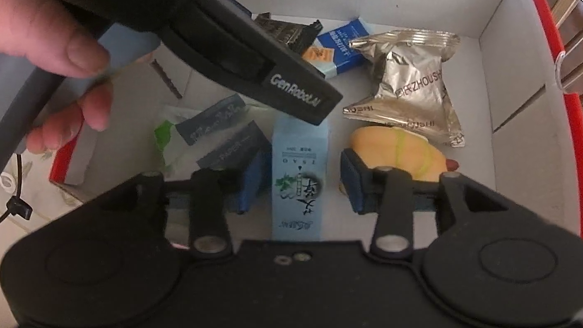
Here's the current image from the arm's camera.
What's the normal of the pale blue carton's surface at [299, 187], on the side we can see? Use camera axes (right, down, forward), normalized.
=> x=-0.11, y=0.29, z=-0.95
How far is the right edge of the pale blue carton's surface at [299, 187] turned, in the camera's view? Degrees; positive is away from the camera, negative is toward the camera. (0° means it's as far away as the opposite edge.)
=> -5
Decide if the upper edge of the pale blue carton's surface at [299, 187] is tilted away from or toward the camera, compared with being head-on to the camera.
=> Toward
